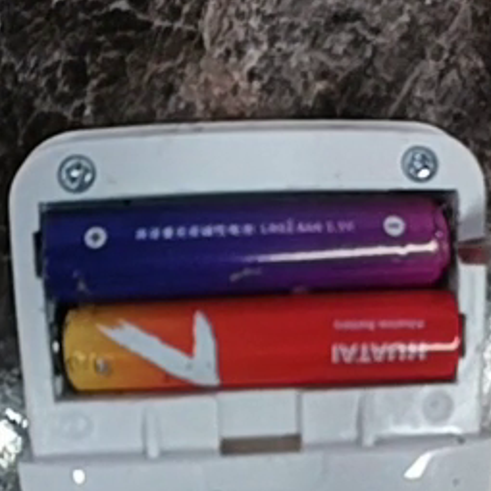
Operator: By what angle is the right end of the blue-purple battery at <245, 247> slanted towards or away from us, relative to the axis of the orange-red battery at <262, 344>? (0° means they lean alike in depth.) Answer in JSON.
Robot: {"direction": "away", "degrees": 2}
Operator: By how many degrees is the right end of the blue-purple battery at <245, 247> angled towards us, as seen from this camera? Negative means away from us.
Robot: -4
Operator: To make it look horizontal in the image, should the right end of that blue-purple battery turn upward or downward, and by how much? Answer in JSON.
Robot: {"turn": "down", "degrees": 3}
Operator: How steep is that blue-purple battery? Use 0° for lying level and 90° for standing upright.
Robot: 2 deg.
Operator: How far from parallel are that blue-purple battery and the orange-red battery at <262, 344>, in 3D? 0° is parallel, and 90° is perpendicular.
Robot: 2 deg.
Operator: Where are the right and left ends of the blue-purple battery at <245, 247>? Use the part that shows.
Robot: <449, 242> and <41, 260>
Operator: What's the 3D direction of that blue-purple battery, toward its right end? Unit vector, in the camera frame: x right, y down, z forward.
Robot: (1.00, -0.04, 0.06)
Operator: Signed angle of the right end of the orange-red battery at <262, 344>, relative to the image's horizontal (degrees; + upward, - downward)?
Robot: 2
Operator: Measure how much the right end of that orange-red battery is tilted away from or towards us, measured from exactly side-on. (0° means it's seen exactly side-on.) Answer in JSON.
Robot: {"direction": "away", "degrees": 4}
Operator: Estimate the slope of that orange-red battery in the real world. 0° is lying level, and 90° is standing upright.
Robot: 0 deg.
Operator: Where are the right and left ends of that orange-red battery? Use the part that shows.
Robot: <461, 337> and <62, 352>
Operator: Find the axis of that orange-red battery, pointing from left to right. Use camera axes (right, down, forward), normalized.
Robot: (1.00, -0.03, 0.04)
